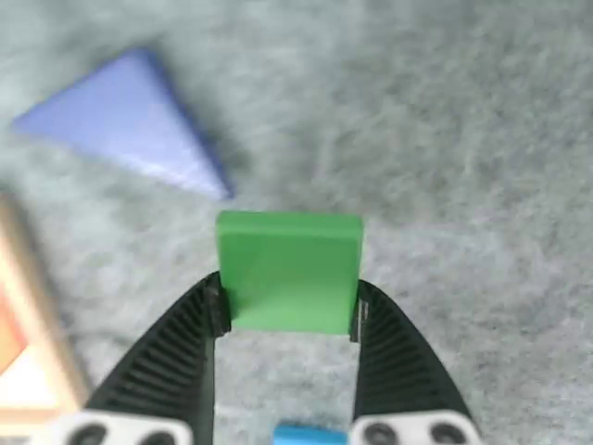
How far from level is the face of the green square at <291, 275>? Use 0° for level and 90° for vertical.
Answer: 5 degrees
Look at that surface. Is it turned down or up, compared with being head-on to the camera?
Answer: down
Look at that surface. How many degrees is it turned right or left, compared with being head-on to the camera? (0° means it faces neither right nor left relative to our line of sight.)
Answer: 10 degrees left
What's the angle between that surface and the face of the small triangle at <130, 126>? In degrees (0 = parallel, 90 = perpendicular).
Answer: 5 degrees
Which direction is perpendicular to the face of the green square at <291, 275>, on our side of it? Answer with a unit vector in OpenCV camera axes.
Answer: (-0.12, 0.54, -0.83)
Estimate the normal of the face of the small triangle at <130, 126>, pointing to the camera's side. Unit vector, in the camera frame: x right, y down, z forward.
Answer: (-0.08, 0.48, -0.87)
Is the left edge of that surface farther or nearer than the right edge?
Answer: farther
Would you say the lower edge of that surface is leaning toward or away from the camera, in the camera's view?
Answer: away
